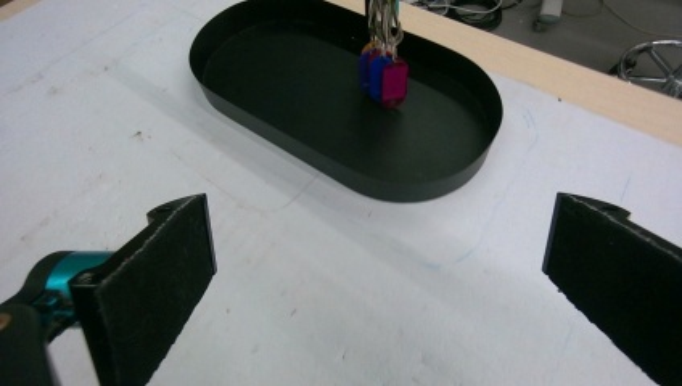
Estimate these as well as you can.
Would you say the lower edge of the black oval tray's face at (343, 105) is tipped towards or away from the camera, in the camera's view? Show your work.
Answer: Normal (right, down, forward): [-0.07, -0.49, -0.87]
Result: towards
